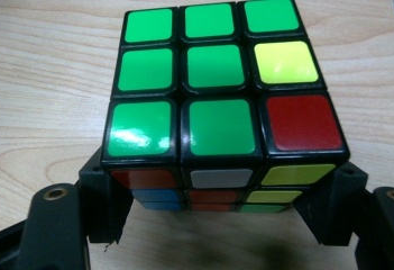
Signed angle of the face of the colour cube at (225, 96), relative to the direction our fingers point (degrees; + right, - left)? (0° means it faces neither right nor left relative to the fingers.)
-8

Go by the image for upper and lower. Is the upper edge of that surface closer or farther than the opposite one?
Farther.

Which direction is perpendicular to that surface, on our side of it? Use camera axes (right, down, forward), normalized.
x=-0.04, y=-0.45, z=-0.89

